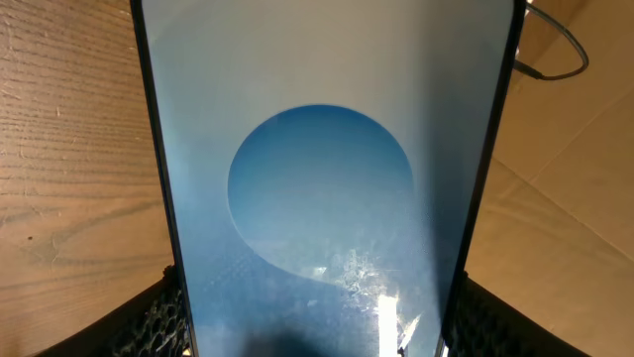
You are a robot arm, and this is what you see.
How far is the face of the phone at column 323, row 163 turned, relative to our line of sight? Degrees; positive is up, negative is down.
-18
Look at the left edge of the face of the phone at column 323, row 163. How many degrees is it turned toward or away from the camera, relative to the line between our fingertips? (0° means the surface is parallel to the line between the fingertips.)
0°.
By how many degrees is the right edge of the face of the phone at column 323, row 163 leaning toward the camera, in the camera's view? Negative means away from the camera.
-1
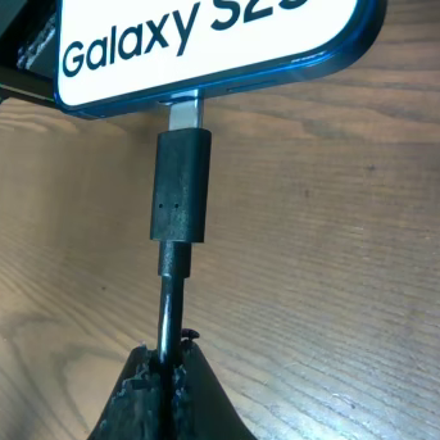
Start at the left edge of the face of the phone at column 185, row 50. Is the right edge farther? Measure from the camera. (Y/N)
N
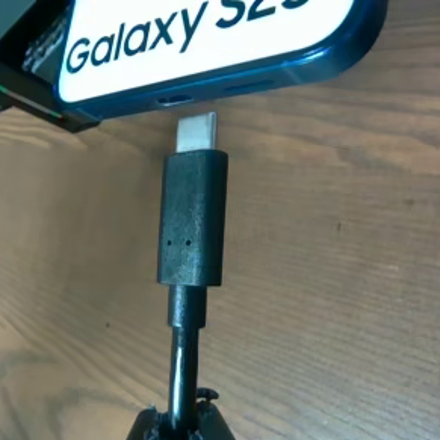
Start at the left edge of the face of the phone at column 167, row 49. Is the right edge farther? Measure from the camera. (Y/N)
N
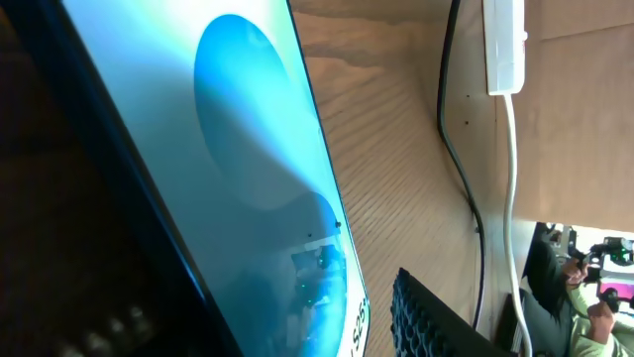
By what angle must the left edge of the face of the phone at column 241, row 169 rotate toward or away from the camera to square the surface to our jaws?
Turn it away from the camera by 55°.
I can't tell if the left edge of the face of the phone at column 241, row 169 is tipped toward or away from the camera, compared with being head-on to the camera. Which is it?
Toward.
